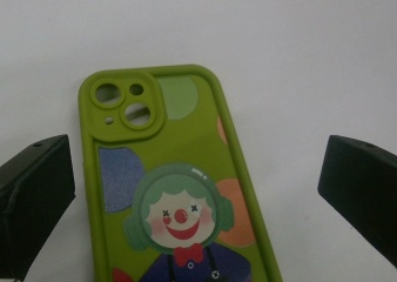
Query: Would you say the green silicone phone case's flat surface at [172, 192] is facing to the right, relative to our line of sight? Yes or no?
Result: yes
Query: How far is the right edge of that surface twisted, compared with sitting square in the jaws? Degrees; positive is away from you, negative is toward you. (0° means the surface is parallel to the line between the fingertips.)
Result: 7
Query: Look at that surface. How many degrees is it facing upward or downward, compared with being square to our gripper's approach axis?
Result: 41 degrees upward
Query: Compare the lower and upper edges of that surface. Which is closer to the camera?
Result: the lower edge
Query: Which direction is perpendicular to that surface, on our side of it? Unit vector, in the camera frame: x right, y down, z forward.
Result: [0.23, -0.40, -0.89]
